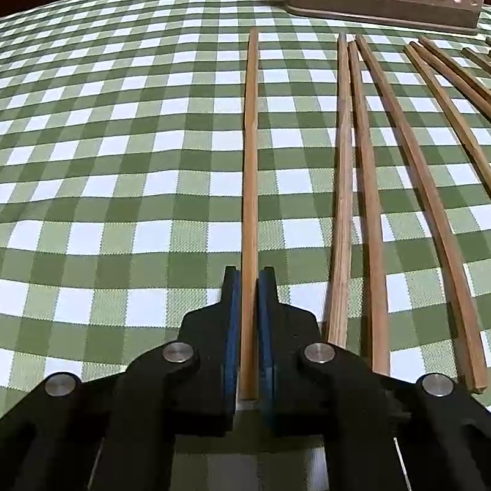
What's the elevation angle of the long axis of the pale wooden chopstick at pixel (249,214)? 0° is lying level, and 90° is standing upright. 0 deg.
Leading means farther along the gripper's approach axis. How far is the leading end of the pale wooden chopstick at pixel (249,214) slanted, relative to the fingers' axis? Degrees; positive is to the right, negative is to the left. 1
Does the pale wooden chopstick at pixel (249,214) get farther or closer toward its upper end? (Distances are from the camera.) Farther.
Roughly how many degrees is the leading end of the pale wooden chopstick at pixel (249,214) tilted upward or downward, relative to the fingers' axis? Up by 33 deg.
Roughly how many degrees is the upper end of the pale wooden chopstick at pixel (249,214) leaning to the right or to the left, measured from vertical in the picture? Right by 1 deg.
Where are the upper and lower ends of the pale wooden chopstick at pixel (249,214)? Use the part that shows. (251,27) and (247,399)
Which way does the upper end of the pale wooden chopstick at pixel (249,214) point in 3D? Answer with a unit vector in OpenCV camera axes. (0.01, -0.84, 0.54)
